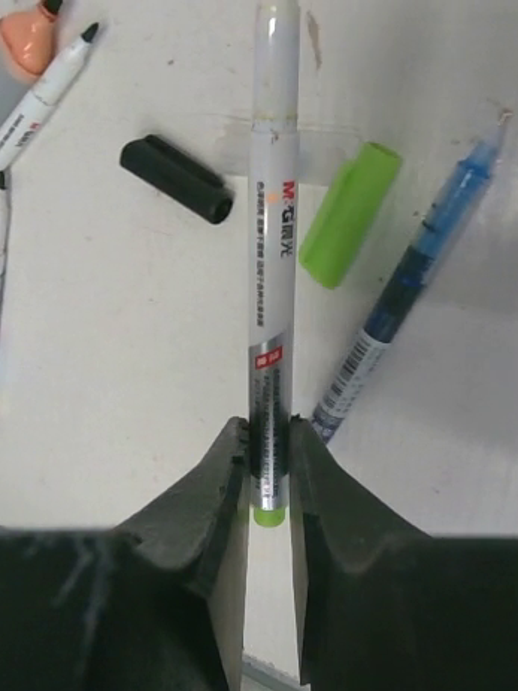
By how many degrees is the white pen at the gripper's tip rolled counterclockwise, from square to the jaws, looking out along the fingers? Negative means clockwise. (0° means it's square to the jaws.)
-1
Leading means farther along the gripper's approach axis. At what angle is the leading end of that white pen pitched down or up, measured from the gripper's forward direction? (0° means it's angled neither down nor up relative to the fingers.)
Up by 65 degrees.
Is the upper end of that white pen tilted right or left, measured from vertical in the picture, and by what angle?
Right by 1 degree.
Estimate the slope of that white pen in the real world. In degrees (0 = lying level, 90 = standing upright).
5 degrees.
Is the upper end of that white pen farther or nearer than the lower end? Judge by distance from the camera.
Nearer.
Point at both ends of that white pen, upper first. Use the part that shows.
<276, 0> and <268, 526>
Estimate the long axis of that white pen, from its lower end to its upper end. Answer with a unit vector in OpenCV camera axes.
(0.01, -0.92, -0.40)
